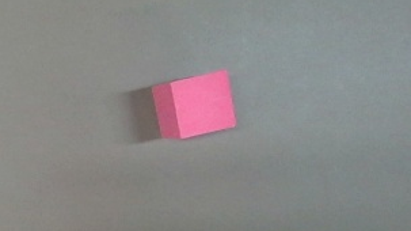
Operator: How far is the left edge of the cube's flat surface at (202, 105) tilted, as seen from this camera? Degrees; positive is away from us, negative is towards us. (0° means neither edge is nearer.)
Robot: -21
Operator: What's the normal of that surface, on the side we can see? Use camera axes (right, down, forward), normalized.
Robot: (0.36, 0.00, -0.93)
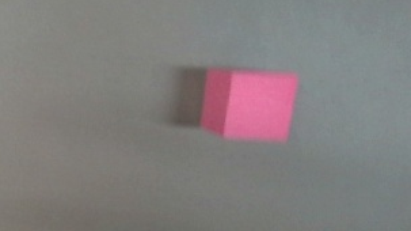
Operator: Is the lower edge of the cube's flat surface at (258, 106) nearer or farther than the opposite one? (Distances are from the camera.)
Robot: farther
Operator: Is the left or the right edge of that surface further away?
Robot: the right edge
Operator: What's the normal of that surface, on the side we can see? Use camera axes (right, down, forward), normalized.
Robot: (0.31, 0.14, -0.94)
